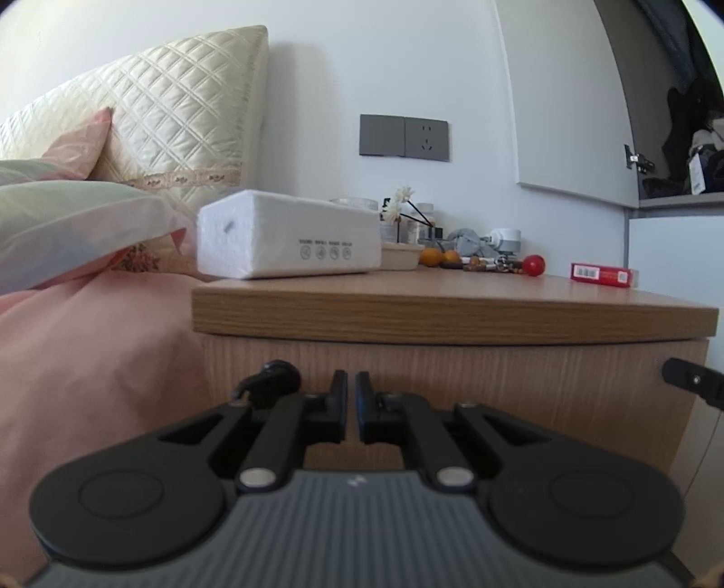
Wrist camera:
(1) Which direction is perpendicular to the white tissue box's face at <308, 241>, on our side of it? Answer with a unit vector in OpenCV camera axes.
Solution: x=0.78, y=0.08, z=-0.62
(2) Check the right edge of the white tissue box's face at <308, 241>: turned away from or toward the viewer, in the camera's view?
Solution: away from the viewer
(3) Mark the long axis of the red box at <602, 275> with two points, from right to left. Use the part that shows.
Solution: <633, 280> and <570, 270>
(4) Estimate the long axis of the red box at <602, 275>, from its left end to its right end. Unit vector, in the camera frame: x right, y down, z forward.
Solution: x=0.50, y=0.14, z=-0.85
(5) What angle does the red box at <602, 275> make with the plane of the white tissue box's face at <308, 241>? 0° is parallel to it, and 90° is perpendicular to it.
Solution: 69°
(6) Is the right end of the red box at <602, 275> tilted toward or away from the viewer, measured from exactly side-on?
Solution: toward the viewer
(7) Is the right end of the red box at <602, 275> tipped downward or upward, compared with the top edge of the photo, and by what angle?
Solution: downward by 8°
